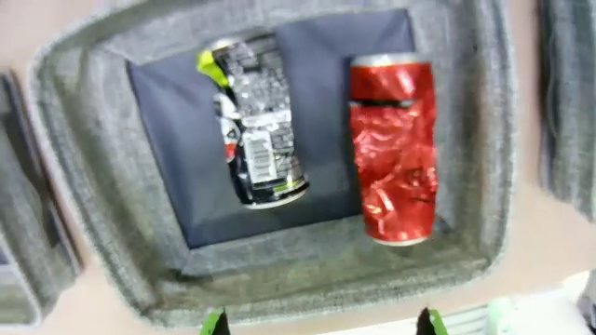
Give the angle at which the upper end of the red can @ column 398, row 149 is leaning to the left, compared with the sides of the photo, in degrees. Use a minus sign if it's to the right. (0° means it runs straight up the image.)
4

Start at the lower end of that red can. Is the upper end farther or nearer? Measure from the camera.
nearer

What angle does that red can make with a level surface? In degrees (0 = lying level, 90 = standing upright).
4 deg

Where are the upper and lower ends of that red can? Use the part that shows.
column 389, row 54 and column 402, row 245

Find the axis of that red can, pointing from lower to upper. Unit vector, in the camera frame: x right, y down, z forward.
x=-0.15, y=-0.96, z=-0.26

